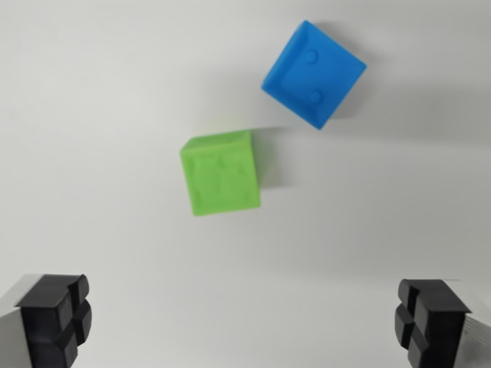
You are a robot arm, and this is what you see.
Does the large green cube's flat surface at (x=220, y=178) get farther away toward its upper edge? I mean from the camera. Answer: No
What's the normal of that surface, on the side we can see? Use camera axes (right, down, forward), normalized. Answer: (-0.04, 0.27, -0.96)
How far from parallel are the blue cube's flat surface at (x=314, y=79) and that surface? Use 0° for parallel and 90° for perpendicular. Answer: 2°
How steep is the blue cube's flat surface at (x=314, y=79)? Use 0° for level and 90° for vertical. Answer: 4°
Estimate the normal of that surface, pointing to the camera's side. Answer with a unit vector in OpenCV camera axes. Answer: (-0.08, 0.24, -0.97)
